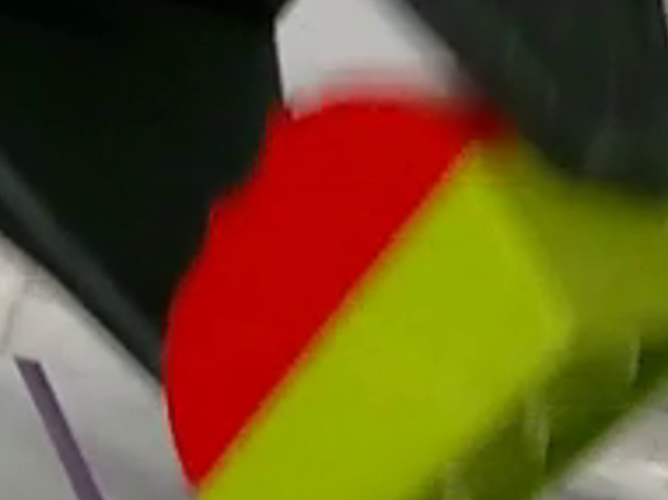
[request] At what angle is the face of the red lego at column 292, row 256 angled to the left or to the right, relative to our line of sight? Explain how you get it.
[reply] Normal (right, down, forward): (-0.81, 0.00, -0.59)
Result: To the left by 56 degrees
